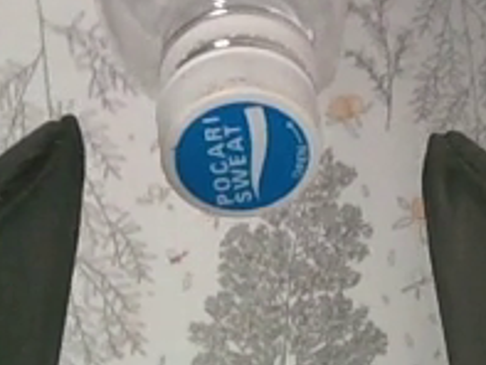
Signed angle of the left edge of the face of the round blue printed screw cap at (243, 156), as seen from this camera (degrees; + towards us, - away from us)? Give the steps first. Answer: Normal (right, down, forward): [0.06, 0.62, -0.78]
Result: 5
